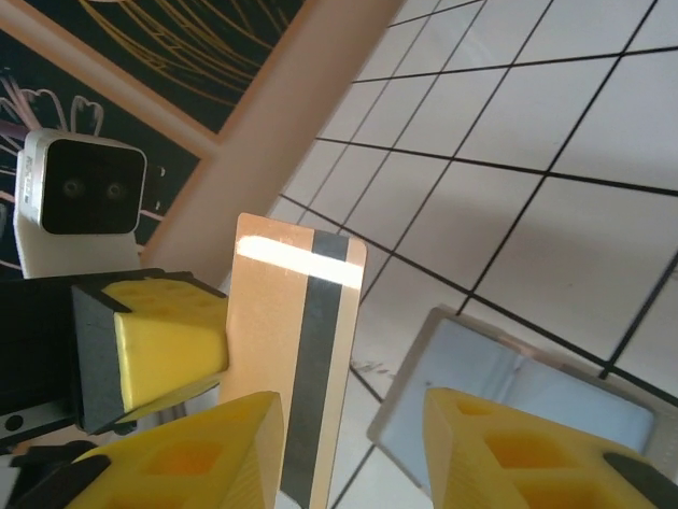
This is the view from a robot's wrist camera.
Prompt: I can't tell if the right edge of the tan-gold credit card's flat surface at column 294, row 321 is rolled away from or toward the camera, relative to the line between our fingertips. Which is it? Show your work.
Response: Normal (right, down, forward): [-0.59, 0.05, -0.81]
Line between the fingertips: [1.00, -0.02, -0.03]
Result: toward the camera

